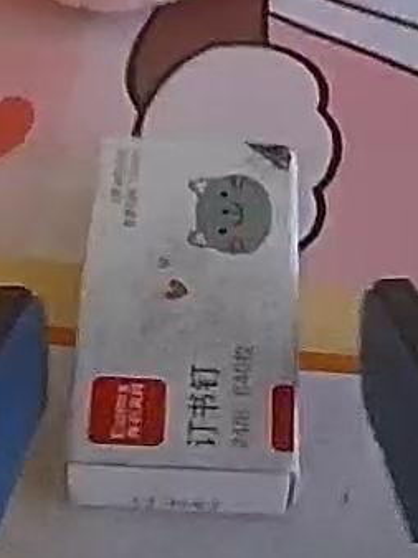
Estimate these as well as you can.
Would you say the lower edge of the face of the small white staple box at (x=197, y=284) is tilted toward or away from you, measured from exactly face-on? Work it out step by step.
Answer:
Normal (right, down, forward): x=0.03, y=-0.54, z=-0.84
Result: toward me
